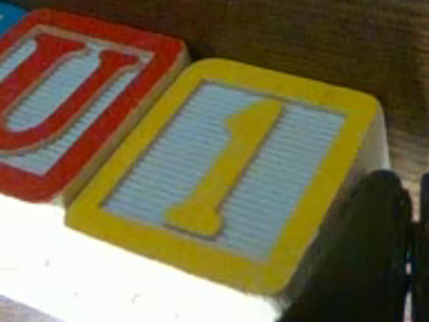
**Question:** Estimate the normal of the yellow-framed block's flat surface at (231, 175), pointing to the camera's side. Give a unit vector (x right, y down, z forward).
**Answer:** x=-0.24, y=-0.61, z=-0.76

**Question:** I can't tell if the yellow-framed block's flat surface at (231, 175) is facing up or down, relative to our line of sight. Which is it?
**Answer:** Up

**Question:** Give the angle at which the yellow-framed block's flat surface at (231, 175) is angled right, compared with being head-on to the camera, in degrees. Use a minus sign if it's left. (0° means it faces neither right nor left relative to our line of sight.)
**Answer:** -16

